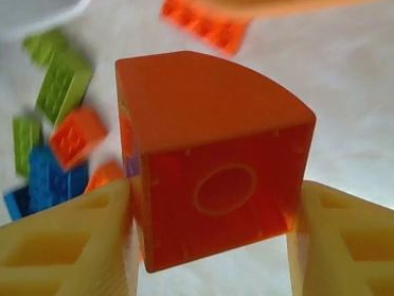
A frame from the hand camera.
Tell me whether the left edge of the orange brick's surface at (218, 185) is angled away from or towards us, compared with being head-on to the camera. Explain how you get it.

Normal (right, down, forward): [0.31, 0.58, -0.76]
Result: Towards

